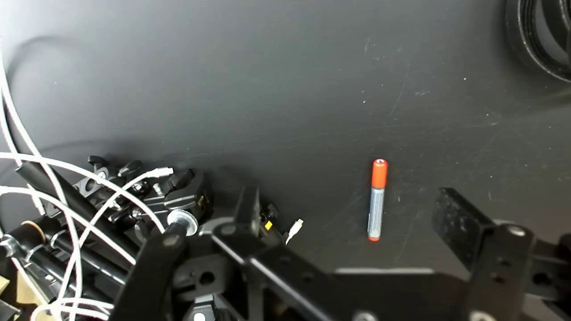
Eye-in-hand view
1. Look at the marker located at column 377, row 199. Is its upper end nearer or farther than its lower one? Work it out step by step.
Ends: upper column 381, row 159; lower column 372, row 241
Axis, lower to upper (right, down, forward): (-0.04, -0.89, -0.45)
Result: Nearer
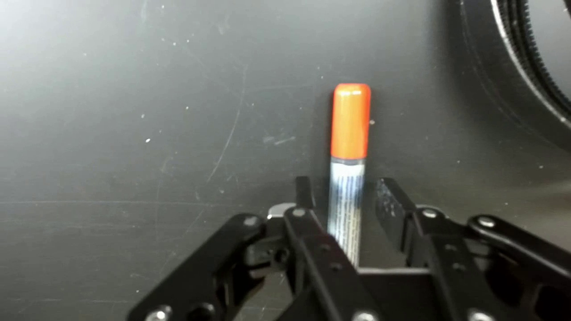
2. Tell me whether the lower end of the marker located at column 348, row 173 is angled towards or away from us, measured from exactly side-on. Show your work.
Ends: lower column 344, row 264; upper column 352, row 83
Axis, upper to lower (right, down, forward): (0.02, 0.95, 0.30)
Result: Away
